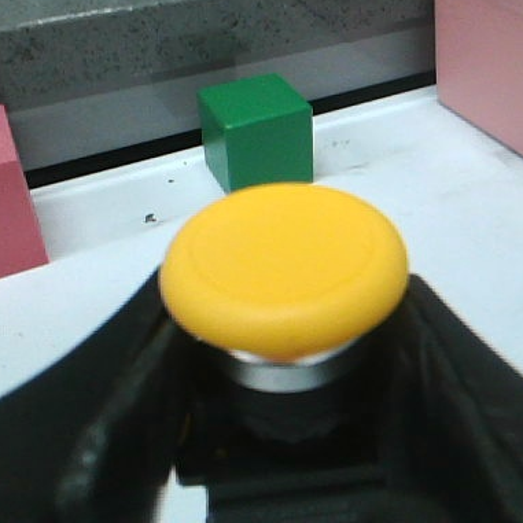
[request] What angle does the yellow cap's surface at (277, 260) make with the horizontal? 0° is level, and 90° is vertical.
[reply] 3°
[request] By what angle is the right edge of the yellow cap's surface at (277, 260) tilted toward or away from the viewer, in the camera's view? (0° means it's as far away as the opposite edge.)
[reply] 1° toward
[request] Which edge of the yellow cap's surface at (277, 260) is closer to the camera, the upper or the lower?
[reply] lower
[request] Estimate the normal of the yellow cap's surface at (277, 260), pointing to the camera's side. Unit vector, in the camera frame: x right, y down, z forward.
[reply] (-0.02, -0.76, -0.64)
